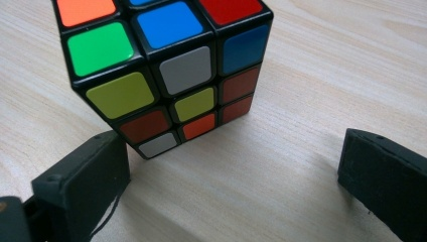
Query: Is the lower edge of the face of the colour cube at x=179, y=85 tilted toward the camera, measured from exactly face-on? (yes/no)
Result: No
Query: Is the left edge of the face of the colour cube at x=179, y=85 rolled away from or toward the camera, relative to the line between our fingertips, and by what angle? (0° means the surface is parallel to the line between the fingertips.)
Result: 27° toward
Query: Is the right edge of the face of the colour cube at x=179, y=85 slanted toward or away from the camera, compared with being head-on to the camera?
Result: Away
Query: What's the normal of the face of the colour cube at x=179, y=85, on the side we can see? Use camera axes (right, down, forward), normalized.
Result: [0.45, 0.78, -0.43]
